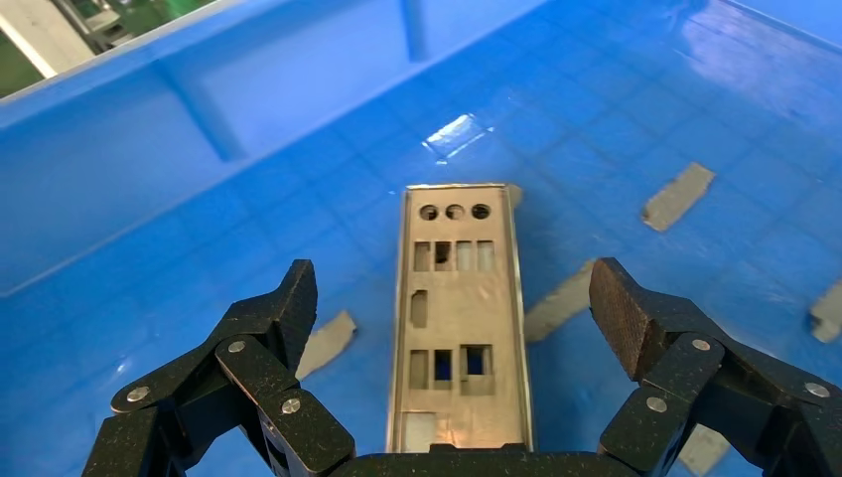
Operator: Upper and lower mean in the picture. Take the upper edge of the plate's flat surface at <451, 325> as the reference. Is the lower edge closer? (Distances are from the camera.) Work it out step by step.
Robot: Normal (right, down, forward): (-0.08, -0.53, -0.84)
Result: Yes
